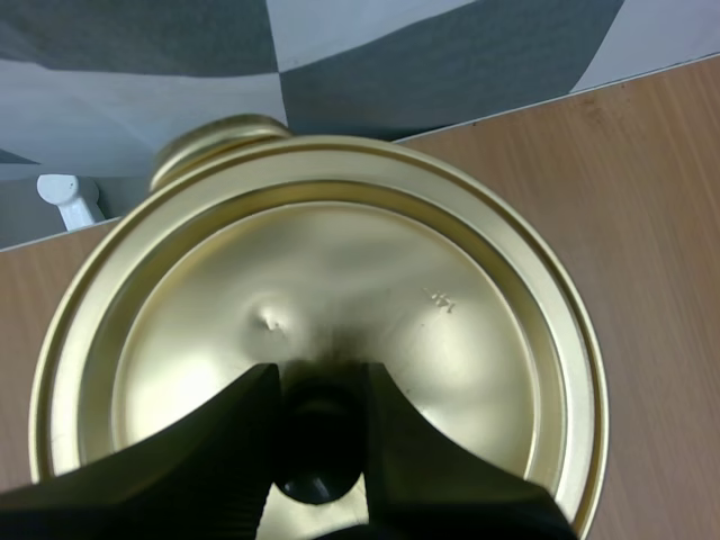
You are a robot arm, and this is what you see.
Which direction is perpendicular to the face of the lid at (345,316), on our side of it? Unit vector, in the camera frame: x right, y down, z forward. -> [0.02, -0.04, -1.00]
